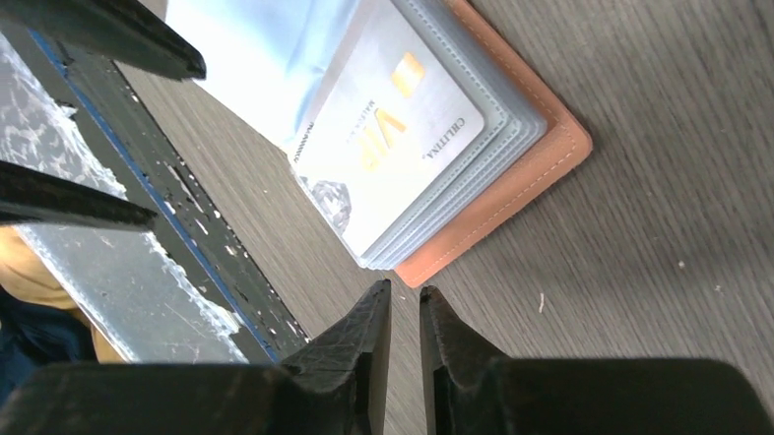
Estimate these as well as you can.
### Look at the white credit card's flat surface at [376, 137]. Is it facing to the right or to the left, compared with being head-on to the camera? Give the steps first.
Normal (right, down, forward): (-0.67, 0.34, -0.66)
Result: left

